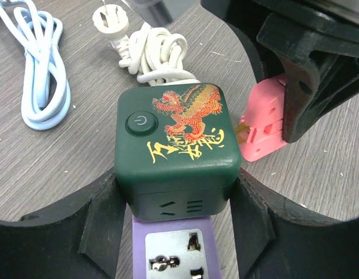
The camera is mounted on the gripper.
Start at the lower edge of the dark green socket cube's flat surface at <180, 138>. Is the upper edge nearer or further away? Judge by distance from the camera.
further away
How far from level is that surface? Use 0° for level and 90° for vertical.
3 degrees
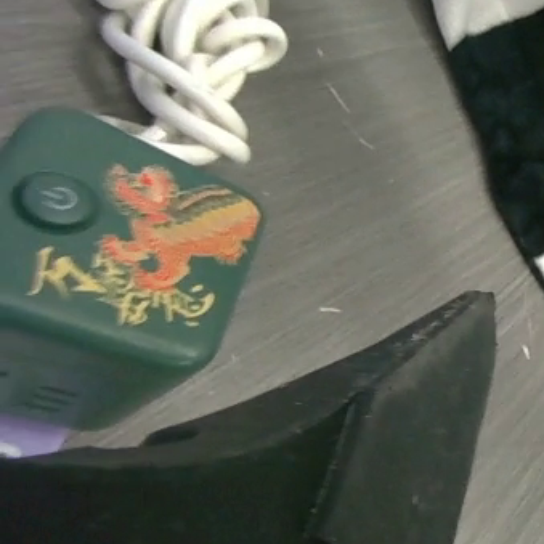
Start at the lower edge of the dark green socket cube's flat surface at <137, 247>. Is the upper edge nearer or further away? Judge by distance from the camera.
further away
